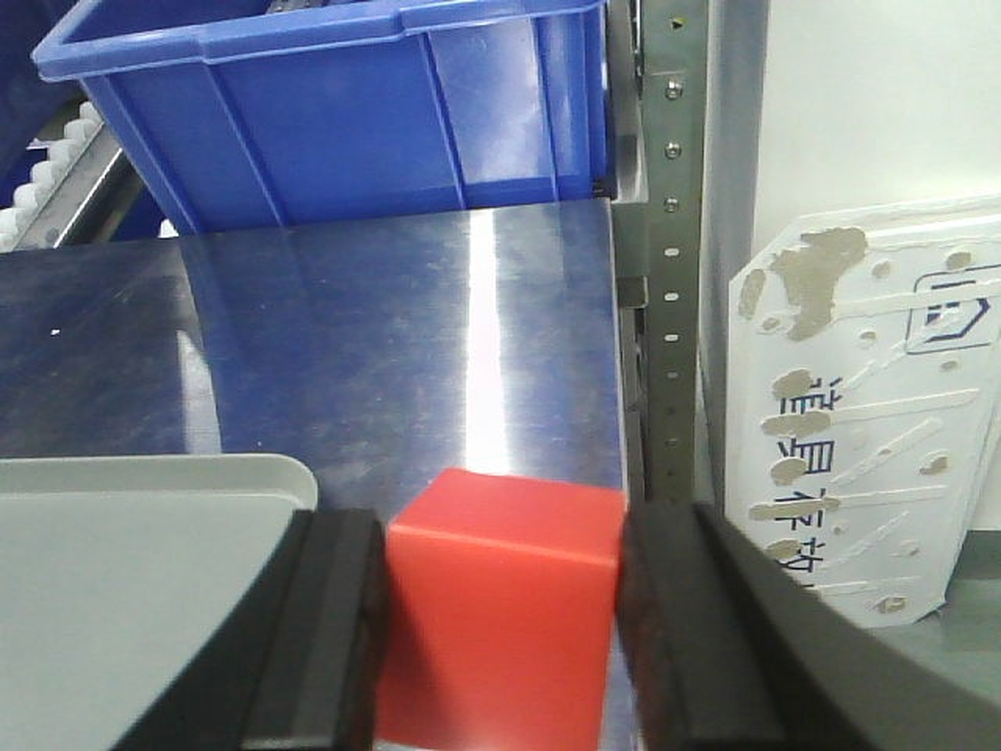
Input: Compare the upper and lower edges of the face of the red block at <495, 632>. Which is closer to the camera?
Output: upper
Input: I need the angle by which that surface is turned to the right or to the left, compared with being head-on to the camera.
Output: left by 9°
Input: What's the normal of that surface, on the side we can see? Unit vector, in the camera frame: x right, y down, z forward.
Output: [-0.12, 0.30, -0.95]
